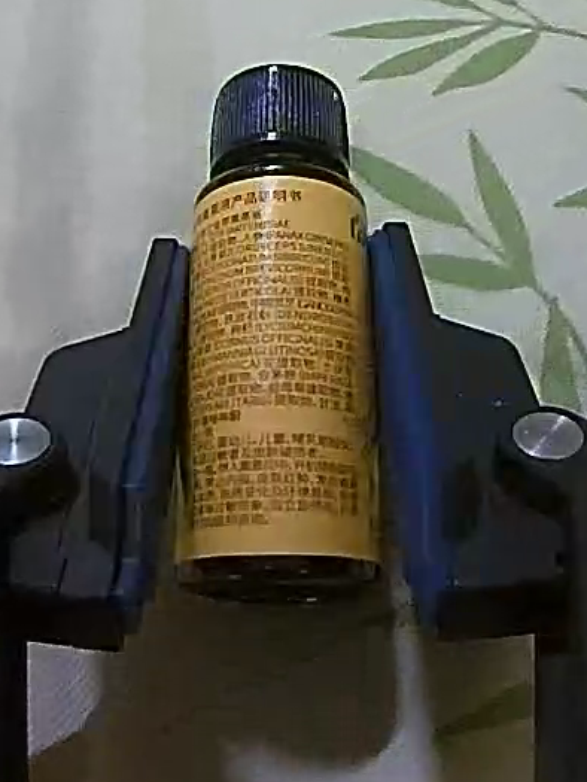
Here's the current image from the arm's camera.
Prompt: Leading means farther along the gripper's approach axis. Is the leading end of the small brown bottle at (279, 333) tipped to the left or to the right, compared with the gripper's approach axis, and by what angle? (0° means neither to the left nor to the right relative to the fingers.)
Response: right by 2°

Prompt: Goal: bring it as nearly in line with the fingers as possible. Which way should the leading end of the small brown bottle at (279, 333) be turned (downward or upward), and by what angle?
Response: turn it down by 34°

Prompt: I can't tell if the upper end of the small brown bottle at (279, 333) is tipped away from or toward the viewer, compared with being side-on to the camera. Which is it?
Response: away

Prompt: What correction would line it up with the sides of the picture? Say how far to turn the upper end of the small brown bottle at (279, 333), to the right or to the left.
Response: turn it left by 1°

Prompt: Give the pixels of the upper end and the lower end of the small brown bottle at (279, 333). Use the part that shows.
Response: (285, 64) and (272, 599)

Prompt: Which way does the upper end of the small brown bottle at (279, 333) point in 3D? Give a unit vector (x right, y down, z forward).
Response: x=0.02, y=-0.95, z=0.31

